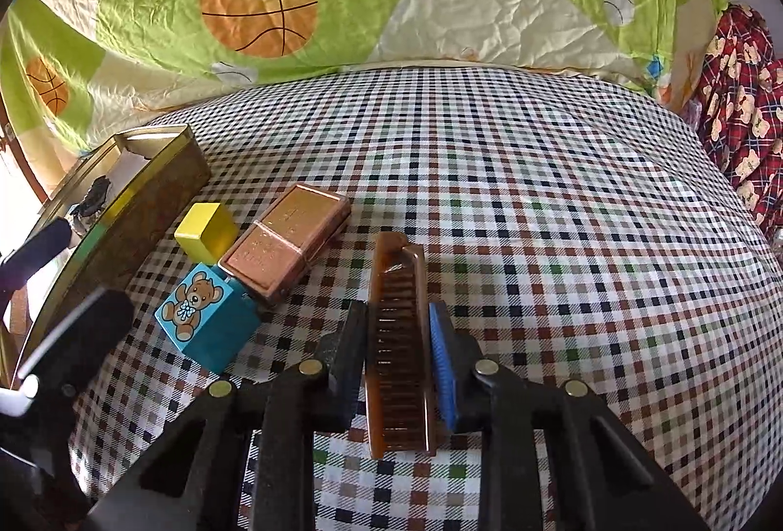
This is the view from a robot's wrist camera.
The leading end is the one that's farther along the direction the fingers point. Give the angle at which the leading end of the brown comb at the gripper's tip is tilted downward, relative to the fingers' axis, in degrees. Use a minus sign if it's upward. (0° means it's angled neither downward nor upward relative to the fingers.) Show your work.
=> Ends: upper 395,231; lower 402,458
Axis, lower to upper (right, down, forward): [-0.02, -0.87, 0.49]
Fingers: [0.01, -0.36, 0.93]
Result: -39
